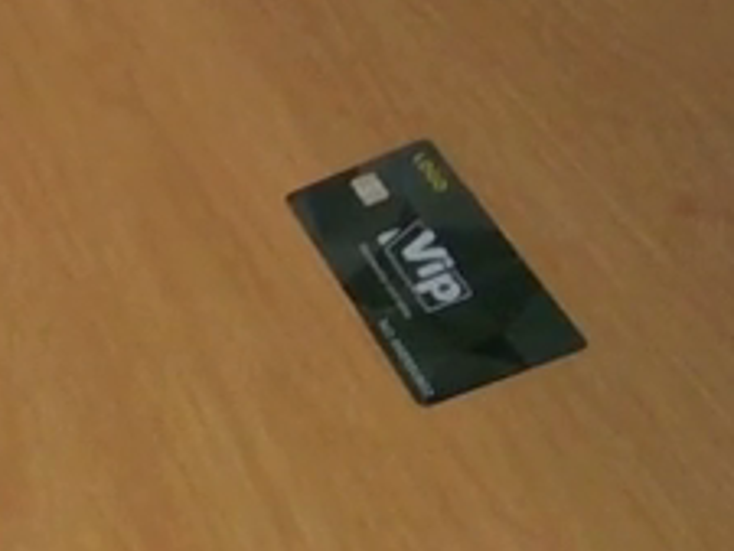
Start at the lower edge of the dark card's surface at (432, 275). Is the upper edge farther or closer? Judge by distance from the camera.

farther

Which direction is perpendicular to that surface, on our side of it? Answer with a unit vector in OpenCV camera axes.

(-0.02, -0.44, -0.90)

